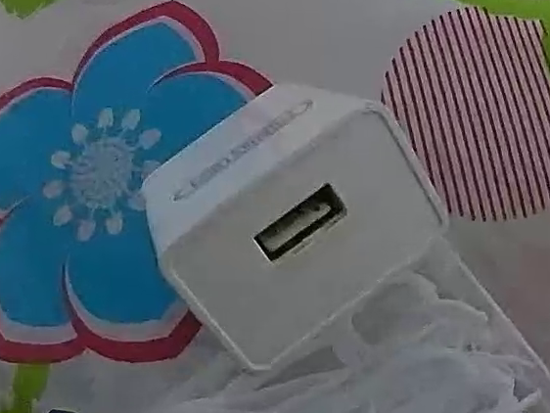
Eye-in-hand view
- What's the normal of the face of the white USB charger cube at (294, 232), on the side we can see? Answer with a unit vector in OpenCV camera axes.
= x=0.17, y=0.14, z=-0.98
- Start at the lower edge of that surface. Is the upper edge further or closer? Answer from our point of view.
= Closer
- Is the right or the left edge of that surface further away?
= The right edge
